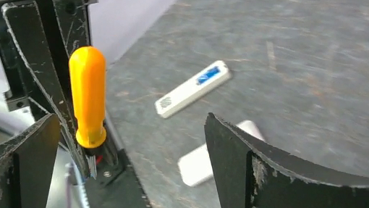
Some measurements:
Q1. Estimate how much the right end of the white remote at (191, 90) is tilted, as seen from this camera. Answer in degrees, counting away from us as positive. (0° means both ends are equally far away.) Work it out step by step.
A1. Ends: right (227, 66); left (157, 113)
Axis, left to right (right, down, forward): [0.81, -0.54, -0.20]
Result: -9

